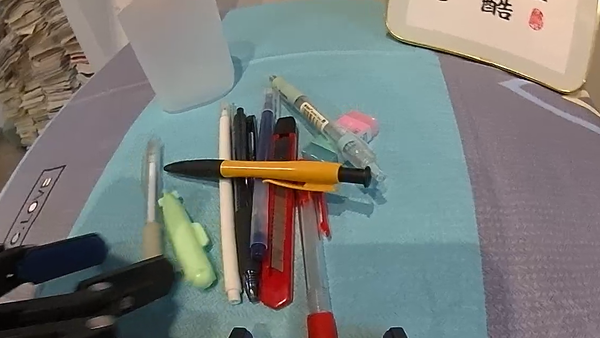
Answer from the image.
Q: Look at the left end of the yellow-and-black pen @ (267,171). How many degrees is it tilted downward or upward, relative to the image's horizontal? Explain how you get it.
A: Ends: left (163,167); right (371,181)
Result: 4 deg upward
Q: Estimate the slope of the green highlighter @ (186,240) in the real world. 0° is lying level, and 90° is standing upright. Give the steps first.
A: Ends: lower (207,287); upper (166,192)
Axis, upper to lower (right, down, forward): [0.51, 0.60, -0.62]
Up: [-0.15, -0.69, -0.70]
Result: 3 deg
